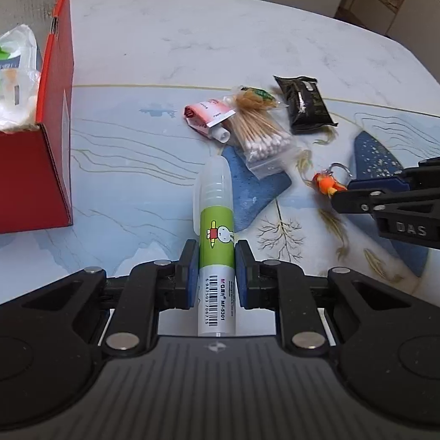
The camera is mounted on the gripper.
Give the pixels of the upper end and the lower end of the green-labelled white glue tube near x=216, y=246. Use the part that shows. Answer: x=216, y=155 and x=215, y=336
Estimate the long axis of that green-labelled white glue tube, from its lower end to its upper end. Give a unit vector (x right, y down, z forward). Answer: (0.00, -0.82, 0.58)
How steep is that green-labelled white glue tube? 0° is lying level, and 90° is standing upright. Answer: 6°.
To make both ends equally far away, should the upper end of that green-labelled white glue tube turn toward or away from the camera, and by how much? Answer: Turn it toward the camera by 33°.
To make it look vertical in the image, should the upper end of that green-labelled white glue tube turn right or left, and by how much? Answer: 0°.
